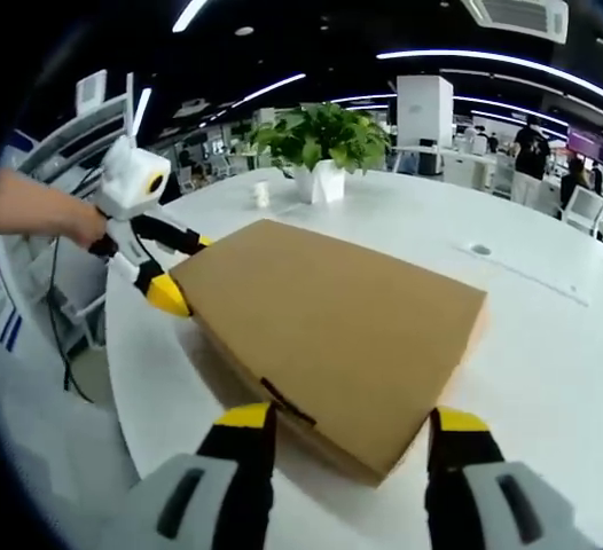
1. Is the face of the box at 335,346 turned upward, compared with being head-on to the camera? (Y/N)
Y
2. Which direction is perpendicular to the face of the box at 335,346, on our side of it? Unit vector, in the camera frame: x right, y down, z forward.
(-0.16, -0.82, -0.55)
